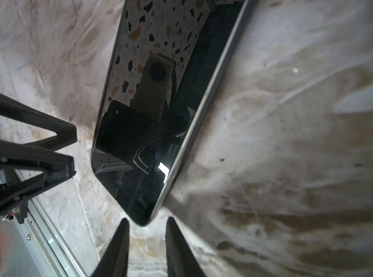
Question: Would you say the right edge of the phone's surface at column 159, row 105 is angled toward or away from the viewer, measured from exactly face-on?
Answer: Toward.

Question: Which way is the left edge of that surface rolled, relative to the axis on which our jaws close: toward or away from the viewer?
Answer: Away.

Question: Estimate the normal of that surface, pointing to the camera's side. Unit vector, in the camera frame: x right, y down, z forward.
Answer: (-0.34, 0.05, -0.94)

